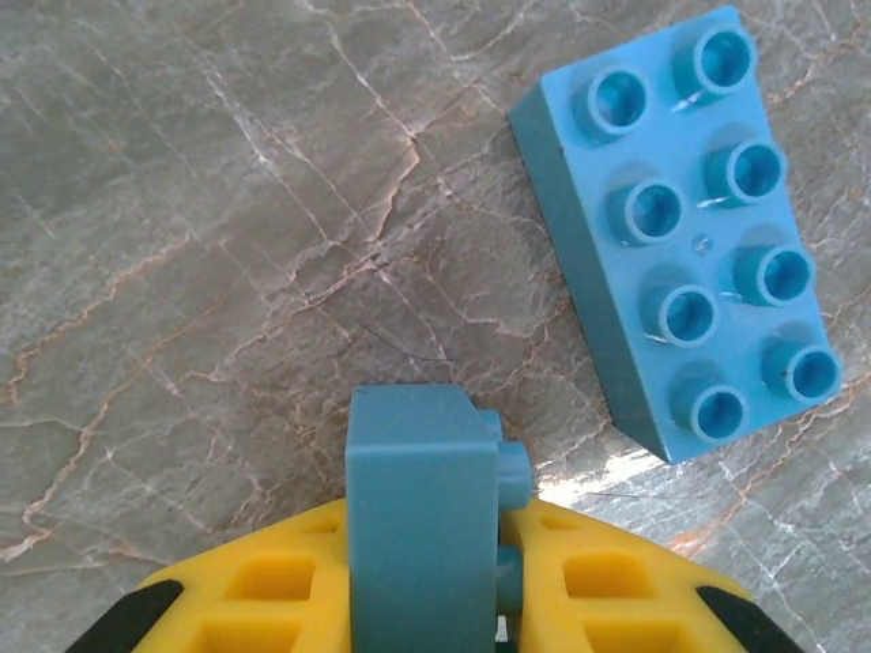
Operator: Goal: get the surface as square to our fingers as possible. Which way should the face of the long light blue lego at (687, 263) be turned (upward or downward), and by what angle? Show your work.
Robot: Normal (right, down, forward): x=0.10, y=0.11, z=-0.99
Fingers: x=0.00, y=-0.43, z=0.90
Result: Turn it 19° down
